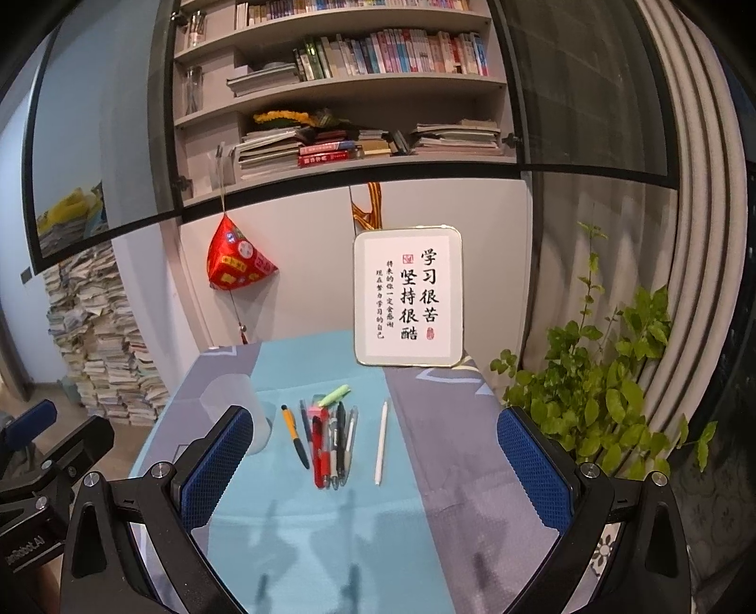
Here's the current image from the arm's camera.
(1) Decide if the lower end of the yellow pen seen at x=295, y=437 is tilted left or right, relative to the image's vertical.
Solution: right
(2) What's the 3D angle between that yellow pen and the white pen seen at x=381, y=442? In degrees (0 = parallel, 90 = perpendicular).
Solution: 32°
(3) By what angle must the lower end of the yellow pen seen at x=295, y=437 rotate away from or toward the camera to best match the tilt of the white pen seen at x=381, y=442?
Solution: turn it away from the camera by 7°
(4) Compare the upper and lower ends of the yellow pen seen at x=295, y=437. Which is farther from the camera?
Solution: the upper end
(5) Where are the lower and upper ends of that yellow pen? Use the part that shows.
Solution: x=308, y=469 and x=284, y=404
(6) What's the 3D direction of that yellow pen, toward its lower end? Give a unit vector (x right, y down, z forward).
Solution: [0.46, 0.36, -0.81]
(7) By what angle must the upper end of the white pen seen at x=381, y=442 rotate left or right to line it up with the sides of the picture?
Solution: turn it left by 6°
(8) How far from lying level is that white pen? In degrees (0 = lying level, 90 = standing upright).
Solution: 0°
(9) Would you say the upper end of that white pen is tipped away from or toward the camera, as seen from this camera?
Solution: away from the camera
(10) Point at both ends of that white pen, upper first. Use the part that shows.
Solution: x=386, y=399 and x=377, y=485
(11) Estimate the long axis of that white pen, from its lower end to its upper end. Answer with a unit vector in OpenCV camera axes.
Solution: [0.09, -0.42, 0.90]
